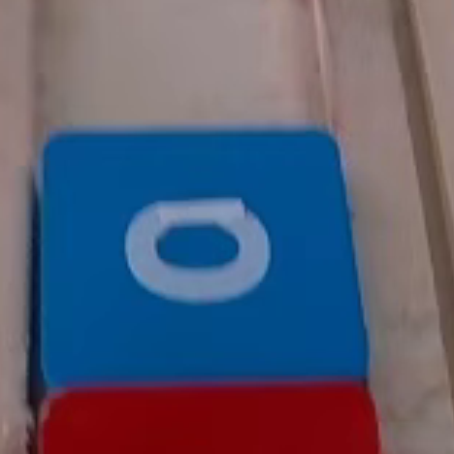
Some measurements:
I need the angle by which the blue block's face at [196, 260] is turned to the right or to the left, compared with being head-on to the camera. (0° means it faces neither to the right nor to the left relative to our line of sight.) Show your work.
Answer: Normal (right, down, forward): x=0.04, y=-0.62, z=-0.78
Result: Right by 1°.
